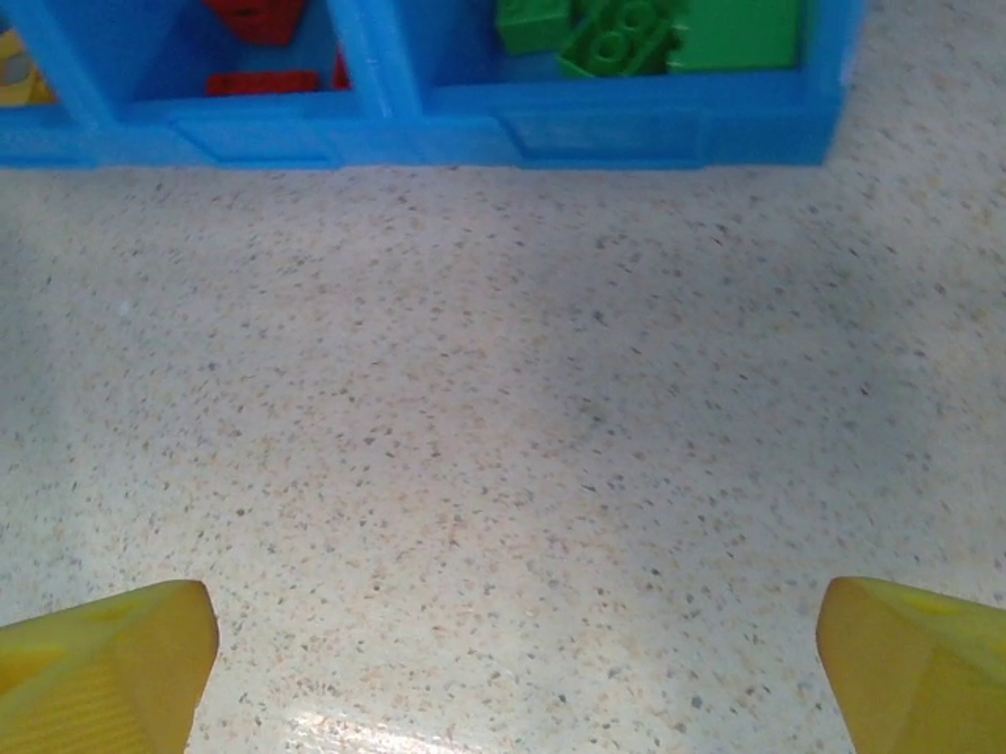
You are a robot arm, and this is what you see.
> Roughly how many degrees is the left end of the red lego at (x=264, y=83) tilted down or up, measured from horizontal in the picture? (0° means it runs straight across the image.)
down by 2°
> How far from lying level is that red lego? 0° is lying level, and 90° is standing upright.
2°
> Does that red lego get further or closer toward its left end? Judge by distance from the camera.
further
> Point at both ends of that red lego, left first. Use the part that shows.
(x=204, y=85) and (x=320, y=80)
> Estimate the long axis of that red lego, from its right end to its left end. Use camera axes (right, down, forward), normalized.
(-0.92, -0.15, 0.37)
